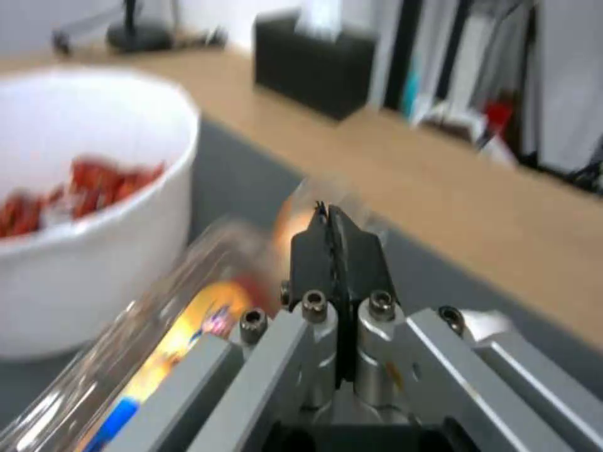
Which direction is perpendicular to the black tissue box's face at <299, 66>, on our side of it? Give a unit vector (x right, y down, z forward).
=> [-0.53, 0.49, -0.69]
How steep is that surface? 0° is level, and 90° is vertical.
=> 89 degrees
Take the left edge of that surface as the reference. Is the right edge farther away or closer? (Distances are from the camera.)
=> closer
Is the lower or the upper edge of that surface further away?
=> the lower edge
